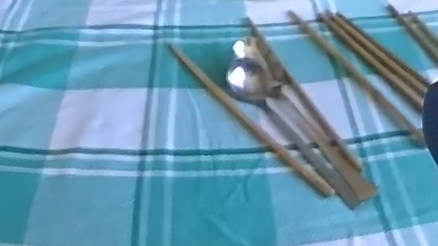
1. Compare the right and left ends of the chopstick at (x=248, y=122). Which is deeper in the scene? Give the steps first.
Ends: right (x=329, y=196); left (x=168, y=44)
Axis, left to right (right, down, forward): x=0.57, y=0.59, z=-0.57
Result: the left end
